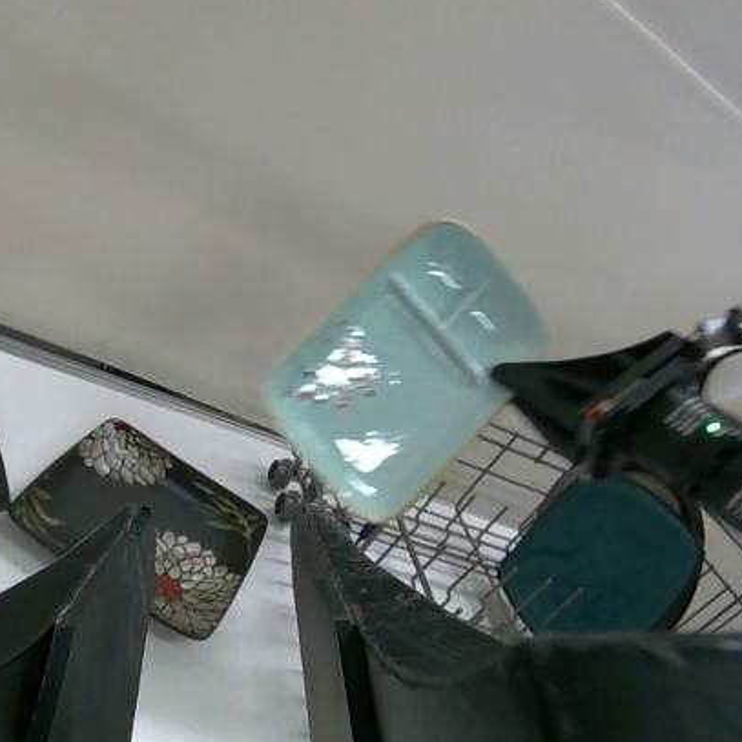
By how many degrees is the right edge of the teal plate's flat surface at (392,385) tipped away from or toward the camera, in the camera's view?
away from the camera by 24°
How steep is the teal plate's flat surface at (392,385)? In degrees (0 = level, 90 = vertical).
53°
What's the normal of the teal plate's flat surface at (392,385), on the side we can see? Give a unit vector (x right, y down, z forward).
(0.39, -0.11, -0.92)
